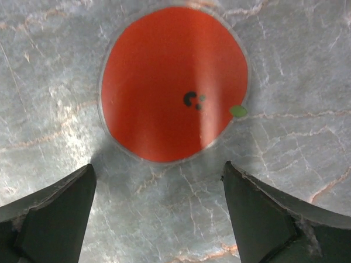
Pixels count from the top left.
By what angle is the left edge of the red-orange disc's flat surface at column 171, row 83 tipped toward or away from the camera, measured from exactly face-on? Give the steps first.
Normal (right, down, forward): [0.04, 0.23, -0.97]
Result: 2° toward
